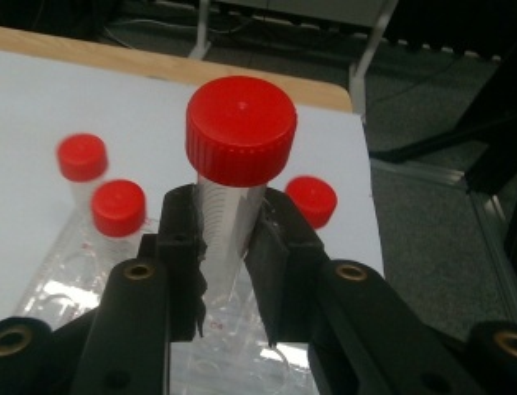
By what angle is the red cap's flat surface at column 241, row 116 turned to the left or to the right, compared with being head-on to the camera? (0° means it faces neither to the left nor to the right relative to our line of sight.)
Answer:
right by 5°
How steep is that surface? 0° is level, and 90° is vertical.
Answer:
10°
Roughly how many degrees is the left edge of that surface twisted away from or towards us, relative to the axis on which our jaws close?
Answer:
away by 3°
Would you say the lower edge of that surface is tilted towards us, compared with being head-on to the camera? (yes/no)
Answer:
yes
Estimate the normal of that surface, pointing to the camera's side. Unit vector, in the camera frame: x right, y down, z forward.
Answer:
(0.12, -0.54, -0.83)
